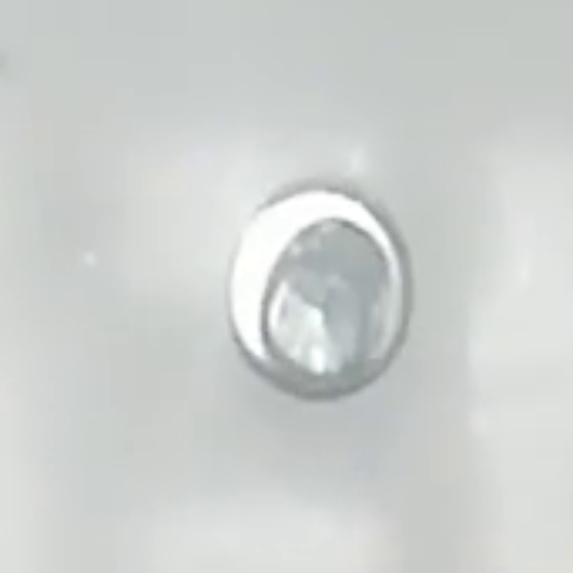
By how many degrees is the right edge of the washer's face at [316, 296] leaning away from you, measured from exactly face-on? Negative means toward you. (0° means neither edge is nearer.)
2
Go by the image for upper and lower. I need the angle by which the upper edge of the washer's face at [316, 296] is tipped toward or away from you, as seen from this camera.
5° toward
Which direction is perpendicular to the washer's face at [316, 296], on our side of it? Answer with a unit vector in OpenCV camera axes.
[0.01, 0.08, -1.00]
